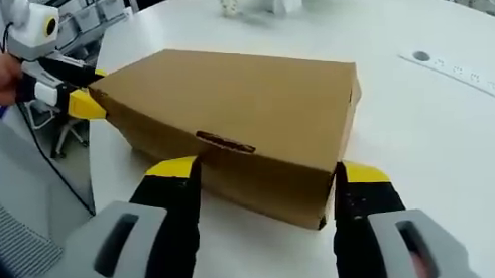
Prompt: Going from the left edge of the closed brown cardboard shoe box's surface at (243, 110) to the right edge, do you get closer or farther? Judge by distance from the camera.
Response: closer

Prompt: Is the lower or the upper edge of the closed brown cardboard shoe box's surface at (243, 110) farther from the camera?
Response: the upper edge

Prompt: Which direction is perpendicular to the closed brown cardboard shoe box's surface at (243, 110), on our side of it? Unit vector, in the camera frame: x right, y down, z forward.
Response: [-0.15, -0.72, -0.68]

